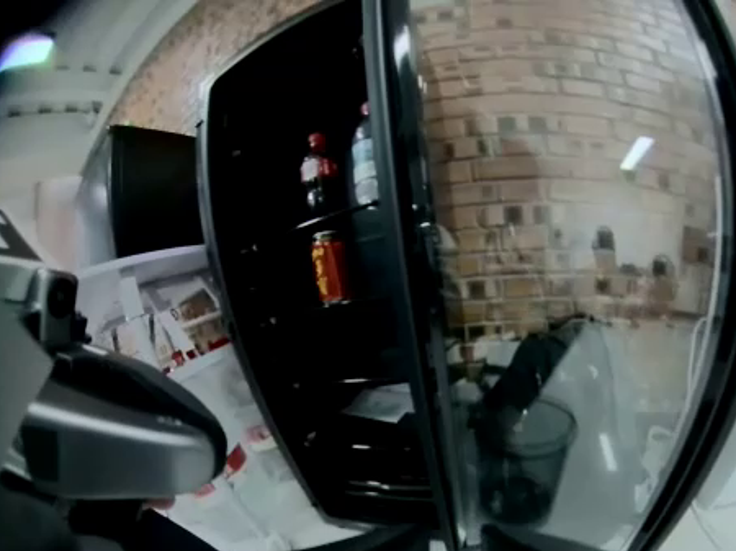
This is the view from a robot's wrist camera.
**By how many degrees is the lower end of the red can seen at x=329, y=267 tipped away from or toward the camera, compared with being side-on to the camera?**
toward the camera by 7 degrees

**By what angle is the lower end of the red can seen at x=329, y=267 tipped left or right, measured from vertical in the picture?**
right by 6 degrees

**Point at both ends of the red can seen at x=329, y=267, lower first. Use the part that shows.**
x=333, y=301 and x=326, y=232

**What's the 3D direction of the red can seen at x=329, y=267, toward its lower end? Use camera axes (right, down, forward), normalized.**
(0.08, 0.99, -0.08)

